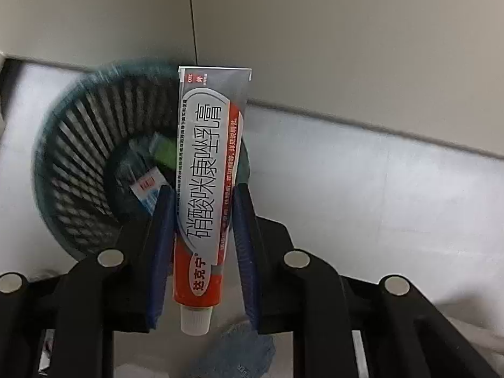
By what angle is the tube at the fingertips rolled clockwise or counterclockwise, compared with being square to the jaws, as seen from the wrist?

clockwise by 5°

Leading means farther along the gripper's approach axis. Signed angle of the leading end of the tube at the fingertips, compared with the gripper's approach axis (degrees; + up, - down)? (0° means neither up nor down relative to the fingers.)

69

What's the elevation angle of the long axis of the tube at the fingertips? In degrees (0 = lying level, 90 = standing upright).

8°

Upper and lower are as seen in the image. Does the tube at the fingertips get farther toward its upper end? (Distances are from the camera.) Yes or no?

no

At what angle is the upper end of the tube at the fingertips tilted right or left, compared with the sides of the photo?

right by 5°

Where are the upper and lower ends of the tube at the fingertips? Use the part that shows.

(215, 66) and (192, 335)

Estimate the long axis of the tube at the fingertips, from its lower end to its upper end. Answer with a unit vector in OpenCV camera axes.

[0.08, -0.99, -0.11]

